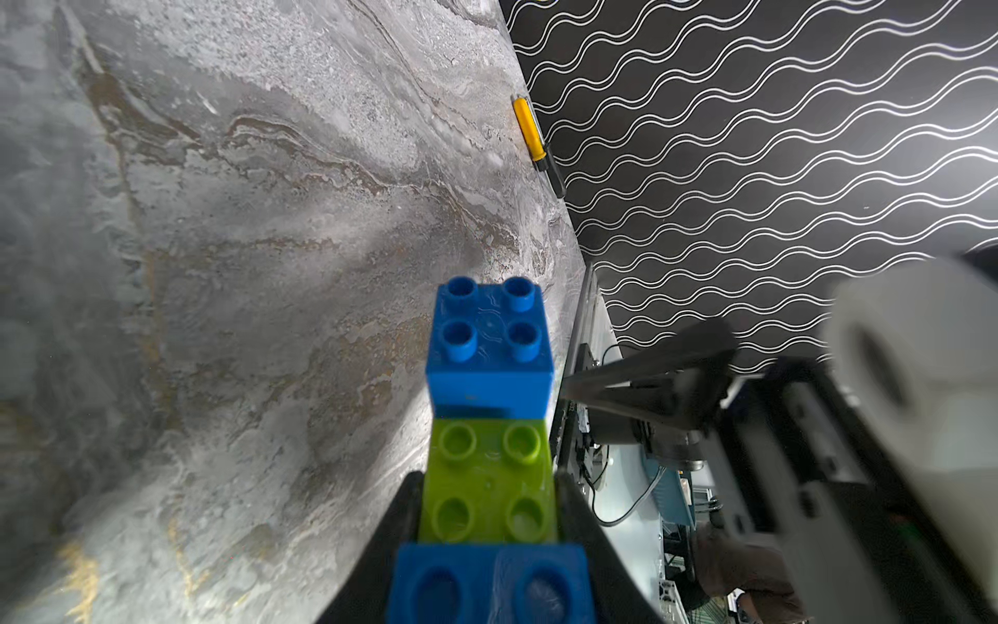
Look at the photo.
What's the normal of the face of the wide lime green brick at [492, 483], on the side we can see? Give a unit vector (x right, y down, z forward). [0.03, -0.74, -0.67]
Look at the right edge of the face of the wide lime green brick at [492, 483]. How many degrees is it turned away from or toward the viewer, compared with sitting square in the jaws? 1 deg away from the viewer
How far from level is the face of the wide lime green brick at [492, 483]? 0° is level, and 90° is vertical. 62 deg
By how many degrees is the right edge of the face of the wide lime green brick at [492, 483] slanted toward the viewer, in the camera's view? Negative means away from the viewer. -1
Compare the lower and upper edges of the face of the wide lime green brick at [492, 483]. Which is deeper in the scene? The upper edge
